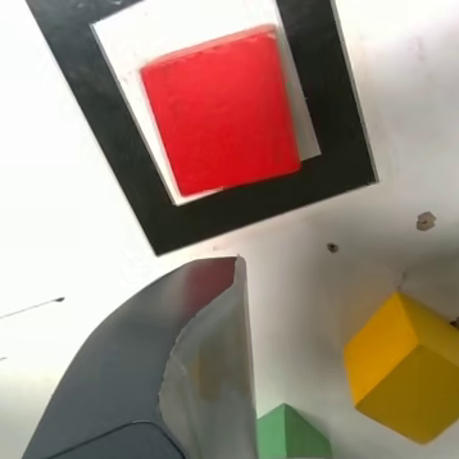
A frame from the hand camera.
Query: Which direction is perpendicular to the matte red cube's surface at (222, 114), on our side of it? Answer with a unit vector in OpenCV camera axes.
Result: (-0.06, 0.42, -0.91)
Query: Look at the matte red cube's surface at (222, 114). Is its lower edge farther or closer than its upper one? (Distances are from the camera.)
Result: Farther
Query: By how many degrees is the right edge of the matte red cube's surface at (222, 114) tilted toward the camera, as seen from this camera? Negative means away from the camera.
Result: 4
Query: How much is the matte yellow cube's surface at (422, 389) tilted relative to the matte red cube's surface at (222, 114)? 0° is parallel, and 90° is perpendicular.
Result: 3 deg
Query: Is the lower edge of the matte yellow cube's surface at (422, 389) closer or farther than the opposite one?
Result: Farther
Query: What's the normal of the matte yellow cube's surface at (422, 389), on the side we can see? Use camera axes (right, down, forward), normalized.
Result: (-0.07, 0.37, -0.93)
